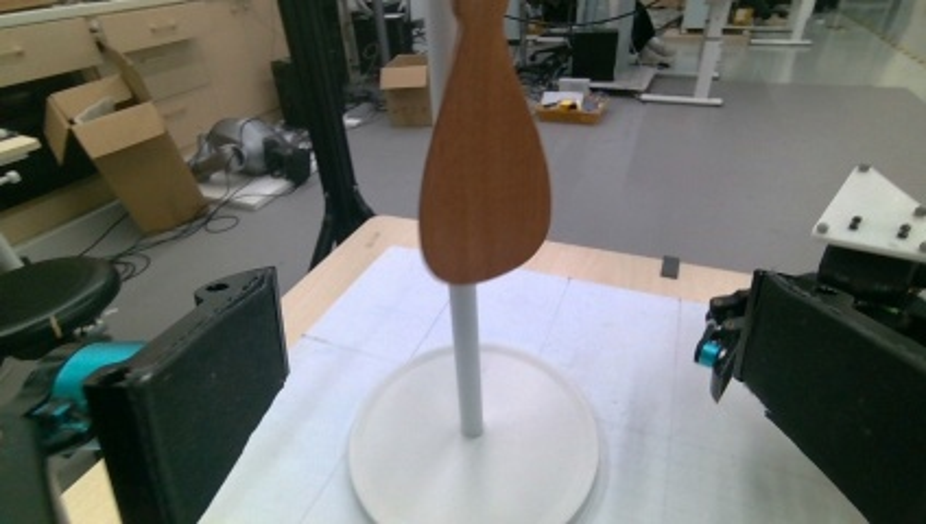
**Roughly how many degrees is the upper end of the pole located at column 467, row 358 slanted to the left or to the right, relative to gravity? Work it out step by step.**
Ends: upper column 462, row 284; lower column 473, row 438
Axis, lower to upper (right, down, forward): (-0.05, -0.78, -0.63)
Up: (-0.06, -0.83, -0.56)
Result: 0 deg

